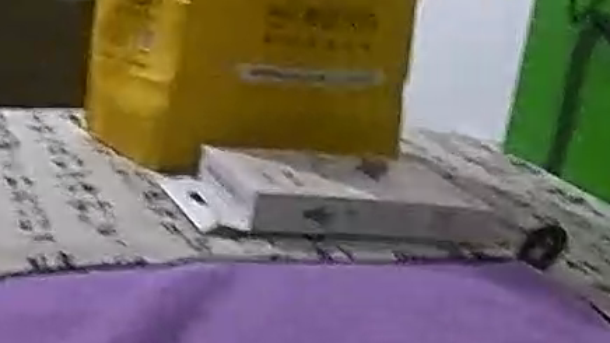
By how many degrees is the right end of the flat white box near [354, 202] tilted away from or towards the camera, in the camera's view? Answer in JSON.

{"direction": "away", "degrees": 17}

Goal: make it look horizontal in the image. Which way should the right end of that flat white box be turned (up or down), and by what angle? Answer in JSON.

{"turn": "up", "degrees": 6}

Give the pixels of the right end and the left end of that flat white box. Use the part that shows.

[517, 223] and [191, 188]

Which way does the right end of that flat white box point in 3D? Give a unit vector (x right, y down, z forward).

x=0.97, y=0.09, z=0.23

